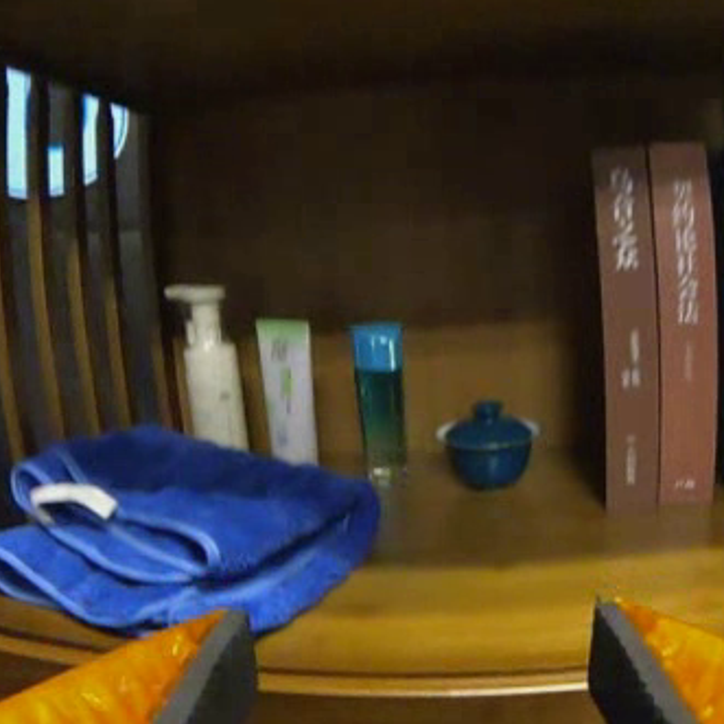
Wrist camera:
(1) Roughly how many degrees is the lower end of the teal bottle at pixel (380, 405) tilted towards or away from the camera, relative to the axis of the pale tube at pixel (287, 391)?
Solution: 16° away
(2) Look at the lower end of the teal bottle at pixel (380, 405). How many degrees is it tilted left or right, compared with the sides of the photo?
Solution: 5° right
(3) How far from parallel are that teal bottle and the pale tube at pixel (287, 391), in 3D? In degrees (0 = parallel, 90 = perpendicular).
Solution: 16°
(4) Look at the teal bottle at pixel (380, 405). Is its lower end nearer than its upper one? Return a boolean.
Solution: False
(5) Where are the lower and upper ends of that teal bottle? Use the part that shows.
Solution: (388, 488) and (373, 323)
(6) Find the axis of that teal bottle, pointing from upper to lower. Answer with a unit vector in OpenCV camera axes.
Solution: (0.08, 0.94, 0.34)
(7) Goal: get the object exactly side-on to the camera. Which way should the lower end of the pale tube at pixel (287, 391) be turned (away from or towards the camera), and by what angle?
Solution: Turn it 7° towards the camera
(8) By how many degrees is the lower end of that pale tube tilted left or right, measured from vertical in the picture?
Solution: 6° right
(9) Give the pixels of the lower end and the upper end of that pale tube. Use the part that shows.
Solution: (295, 466) and (280, 316)
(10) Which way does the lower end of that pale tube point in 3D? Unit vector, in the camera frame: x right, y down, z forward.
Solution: (0.07, 0.99, 0.08)
